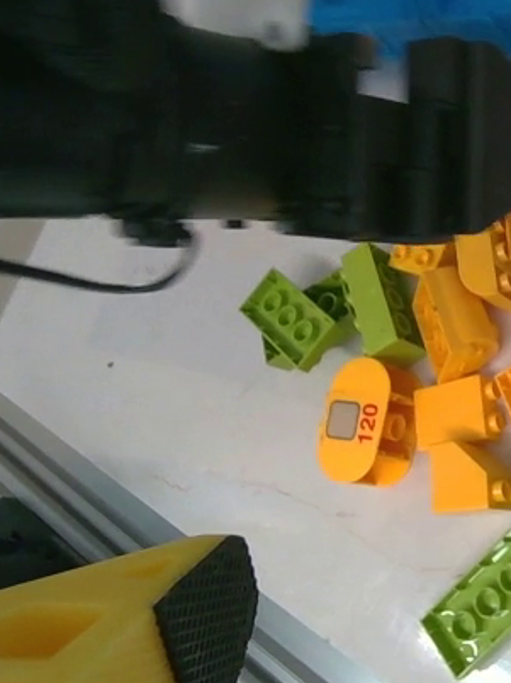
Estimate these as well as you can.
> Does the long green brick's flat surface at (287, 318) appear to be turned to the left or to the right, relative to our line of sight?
To the left
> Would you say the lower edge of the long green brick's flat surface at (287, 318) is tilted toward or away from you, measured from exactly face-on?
Toward me
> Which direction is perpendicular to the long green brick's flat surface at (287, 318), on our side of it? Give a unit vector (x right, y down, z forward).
x=-0.66, y=-0.28, z=-0.70
